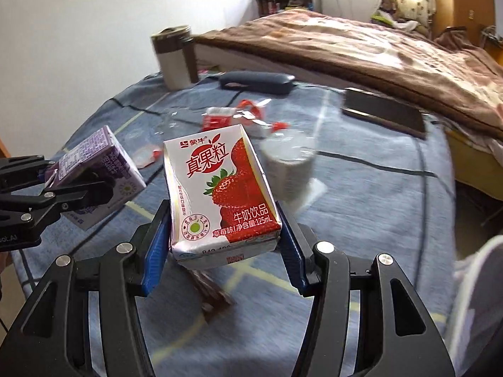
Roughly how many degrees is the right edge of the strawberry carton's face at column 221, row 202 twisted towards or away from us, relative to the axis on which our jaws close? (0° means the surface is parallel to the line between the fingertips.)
towards us by 8°
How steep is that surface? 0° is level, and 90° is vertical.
9°
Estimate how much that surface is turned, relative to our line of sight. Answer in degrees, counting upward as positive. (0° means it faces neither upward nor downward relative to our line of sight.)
27
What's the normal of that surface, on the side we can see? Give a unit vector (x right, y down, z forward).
x=-0.02, y=-0.50, z=-0.87
